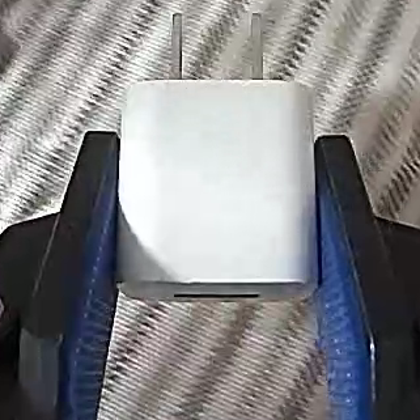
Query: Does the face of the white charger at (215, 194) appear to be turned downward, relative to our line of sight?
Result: no
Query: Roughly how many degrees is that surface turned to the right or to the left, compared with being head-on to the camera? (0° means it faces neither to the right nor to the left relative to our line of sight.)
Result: 1 degree left
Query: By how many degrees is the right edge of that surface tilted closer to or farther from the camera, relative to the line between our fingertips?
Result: 1 degree closer
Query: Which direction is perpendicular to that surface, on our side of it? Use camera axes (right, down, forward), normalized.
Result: (-0.02, -0.20, -0.98)
